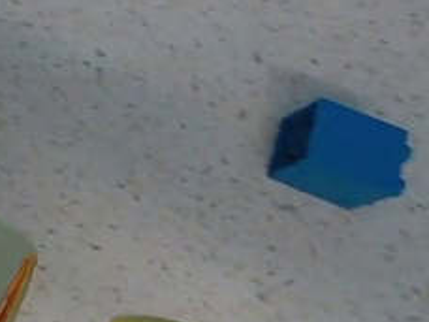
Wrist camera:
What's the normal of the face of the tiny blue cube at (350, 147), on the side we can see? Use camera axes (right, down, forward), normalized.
[0.41, -0.24, -0.88]
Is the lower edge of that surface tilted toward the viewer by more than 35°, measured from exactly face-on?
No
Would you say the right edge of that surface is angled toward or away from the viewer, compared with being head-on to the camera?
Away
